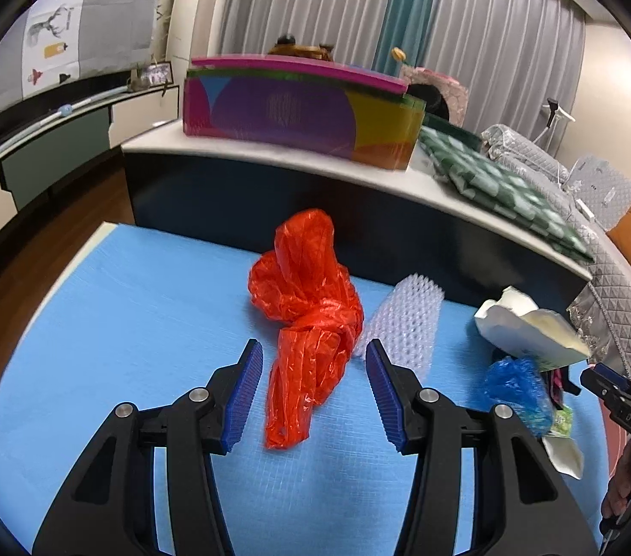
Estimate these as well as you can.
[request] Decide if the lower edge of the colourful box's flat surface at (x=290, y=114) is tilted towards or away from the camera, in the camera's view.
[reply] Away from the camera.
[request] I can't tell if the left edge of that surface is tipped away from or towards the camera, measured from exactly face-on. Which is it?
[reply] Away from the camera.
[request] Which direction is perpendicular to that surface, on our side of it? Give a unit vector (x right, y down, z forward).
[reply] x=-0.19, y=0.69, z=-0.70
